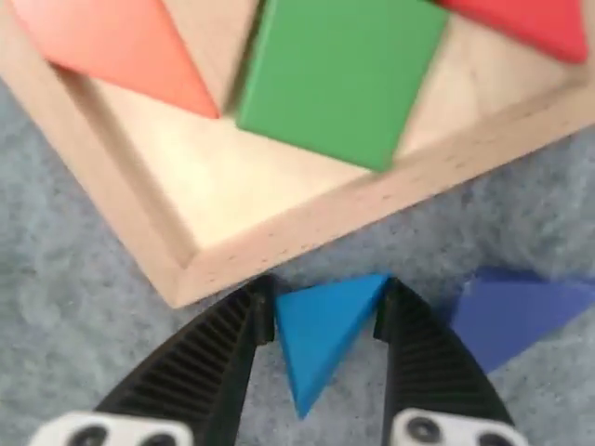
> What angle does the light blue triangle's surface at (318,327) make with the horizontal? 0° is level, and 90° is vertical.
54°
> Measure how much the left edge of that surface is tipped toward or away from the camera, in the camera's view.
2° away from the camera
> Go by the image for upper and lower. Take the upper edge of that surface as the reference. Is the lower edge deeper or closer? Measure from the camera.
Closer
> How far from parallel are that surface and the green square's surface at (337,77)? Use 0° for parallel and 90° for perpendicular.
53°
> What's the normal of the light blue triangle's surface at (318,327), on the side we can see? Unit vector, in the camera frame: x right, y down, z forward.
(-0.08, -0.52, -0.85)
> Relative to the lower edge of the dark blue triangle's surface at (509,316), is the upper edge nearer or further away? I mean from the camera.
Nearer
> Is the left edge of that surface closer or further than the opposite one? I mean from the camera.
Closer
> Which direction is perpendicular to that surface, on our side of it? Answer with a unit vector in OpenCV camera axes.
(0.10, 0.41, -0.91)
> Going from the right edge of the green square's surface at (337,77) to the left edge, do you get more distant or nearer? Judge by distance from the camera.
Nearer
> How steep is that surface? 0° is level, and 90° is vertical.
2°
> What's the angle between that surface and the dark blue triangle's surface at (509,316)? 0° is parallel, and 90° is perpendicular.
4°
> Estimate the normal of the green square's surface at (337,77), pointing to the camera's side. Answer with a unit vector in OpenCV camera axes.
(0.09, 0.35, -0.93)
